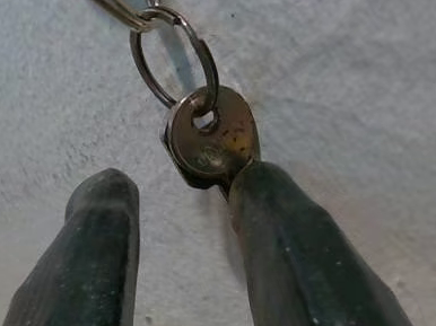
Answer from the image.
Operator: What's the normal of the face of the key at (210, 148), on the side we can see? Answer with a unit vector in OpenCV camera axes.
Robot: [0.14, 0.18, -0.97]
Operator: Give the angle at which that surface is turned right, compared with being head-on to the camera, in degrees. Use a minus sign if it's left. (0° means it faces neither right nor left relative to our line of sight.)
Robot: 7
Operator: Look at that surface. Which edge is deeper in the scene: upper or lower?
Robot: Lower
